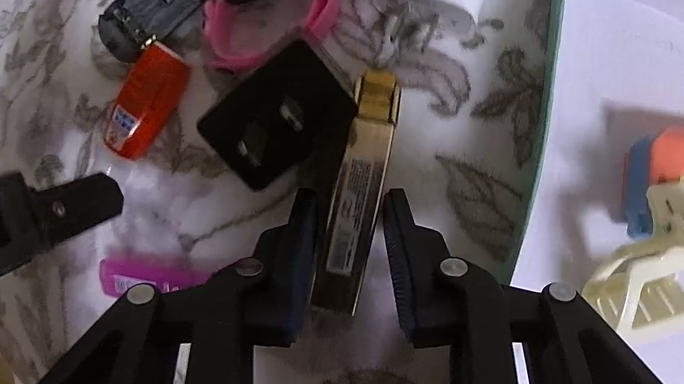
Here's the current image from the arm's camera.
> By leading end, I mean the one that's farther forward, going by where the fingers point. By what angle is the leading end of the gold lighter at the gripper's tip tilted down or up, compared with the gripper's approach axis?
59 degrees up
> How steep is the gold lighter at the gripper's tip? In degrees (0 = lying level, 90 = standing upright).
2 degrees
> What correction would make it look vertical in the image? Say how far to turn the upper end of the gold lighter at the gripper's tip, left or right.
turn it 14 degrees left
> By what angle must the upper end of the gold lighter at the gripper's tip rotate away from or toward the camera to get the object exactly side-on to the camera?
turn it 3 degrees toward the camera
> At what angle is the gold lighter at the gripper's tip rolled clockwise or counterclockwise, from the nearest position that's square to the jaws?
16 degrees clockwise
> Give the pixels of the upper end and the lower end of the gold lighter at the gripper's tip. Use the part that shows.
(386, 71) and (328, 309)
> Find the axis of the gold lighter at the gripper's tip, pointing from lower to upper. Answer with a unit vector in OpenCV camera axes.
[0.24, -0.97, 0.04]
